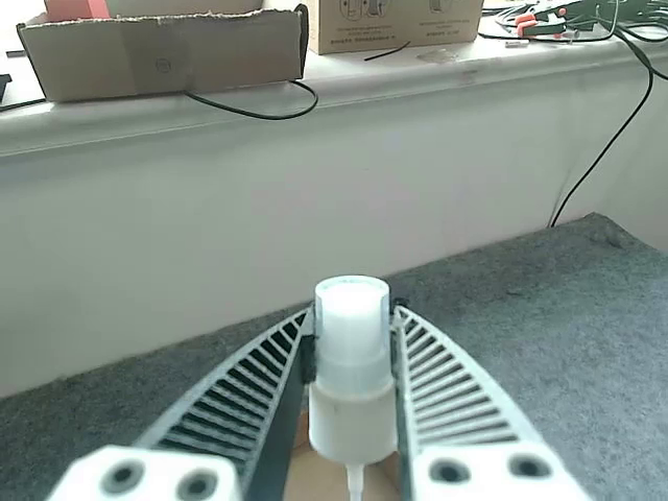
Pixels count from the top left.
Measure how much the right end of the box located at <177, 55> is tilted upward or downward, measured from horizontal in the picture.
5° up

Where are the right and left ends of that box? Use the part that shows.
<309, 44> and <28, 68>

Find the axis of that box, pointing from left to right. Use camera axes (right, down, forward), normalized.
x=0.95, y=-0.18, z=0.24

